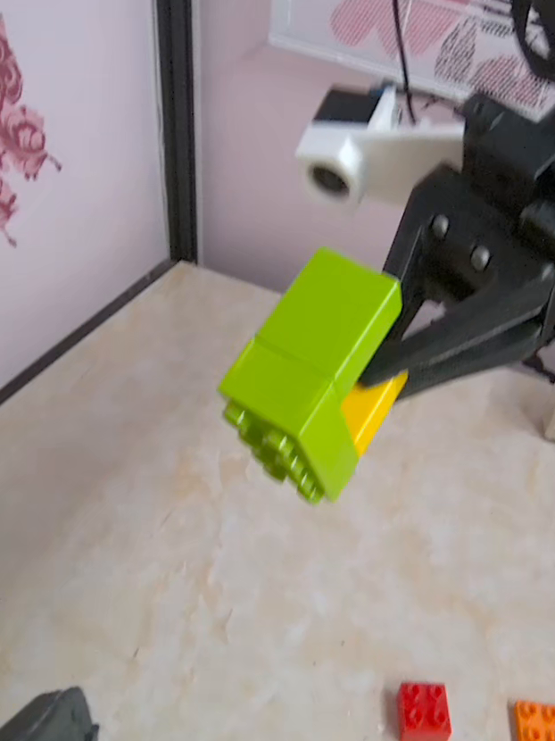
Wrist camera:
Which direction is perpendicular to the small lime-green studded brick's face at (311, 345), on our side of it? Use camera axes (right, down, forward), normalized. x=-0.17, y=-0.39, z=-0.91
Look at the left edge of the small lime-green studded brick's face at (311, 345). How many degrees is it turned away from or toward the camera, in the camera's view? Away by 7°
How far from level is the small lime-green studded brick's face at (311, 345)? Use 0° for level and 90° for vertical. 32°
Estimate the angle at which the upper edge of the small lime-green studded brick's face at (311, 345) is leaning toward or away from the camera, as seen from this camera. Away by 25°
